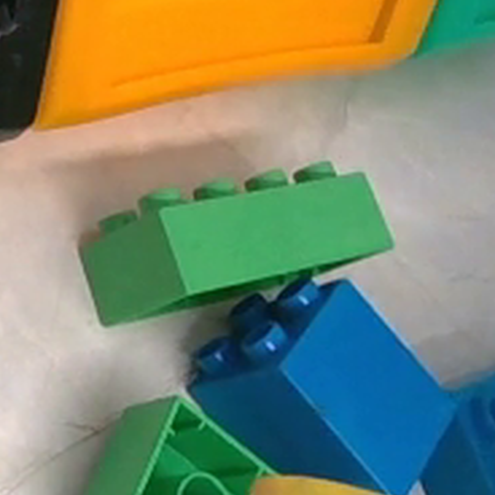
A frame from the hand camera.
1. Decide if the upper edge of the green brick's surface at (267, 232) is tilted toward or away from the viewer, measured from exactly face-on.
Away from the viewer
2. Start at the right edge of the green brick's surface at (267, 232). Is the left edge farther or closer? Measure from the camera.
Closer
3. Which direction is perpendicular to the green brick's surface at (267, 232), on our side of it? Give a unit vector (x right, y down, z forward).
(0.64, -0.28, -0.71)
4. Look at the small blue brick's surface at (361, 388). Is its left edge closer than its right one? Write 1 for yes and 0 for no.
1
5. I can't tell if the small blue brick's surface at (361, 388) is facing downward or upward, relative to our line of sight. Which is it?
Upward
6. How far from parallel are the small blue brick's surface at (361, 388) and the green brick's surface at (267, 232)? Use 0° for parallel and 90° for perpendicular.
0°
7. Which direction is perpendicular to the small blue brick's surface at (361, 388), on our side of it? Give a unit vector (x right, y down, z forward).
(0.64, -0.29, -0.72)
